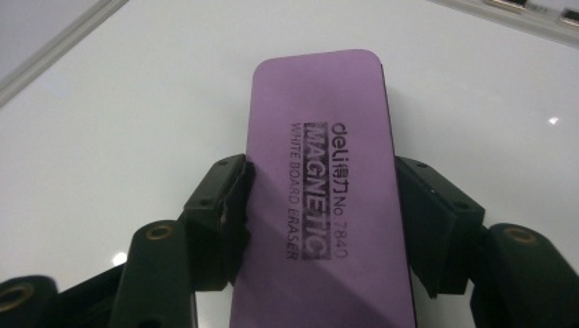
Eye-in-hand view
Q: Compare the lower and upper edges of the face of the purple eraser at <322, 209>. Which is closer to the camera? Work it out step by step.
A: Normal (right, down, forward): [-0.16, -0.35, -0.92]
Result: lower
